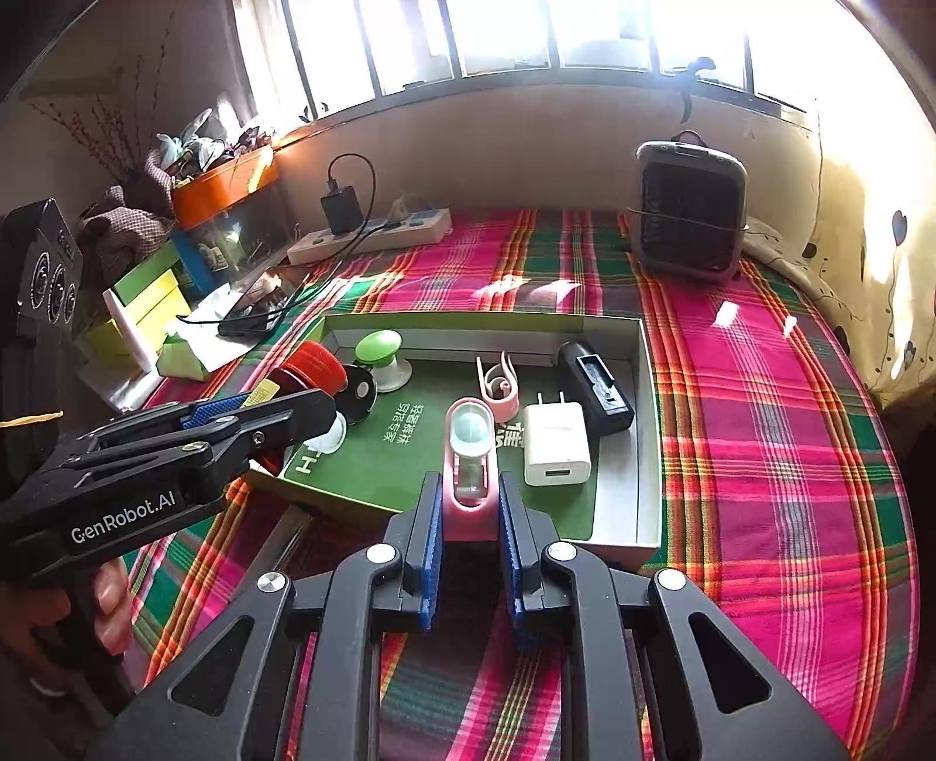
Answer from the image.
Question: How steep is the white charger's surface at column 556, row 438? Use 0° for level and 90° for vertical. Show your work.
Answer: Normal (right, down, forward): [-0.17, -0.72, -0.68]
Up: [-0.16, -0.71, -0.68]
Result: 1°

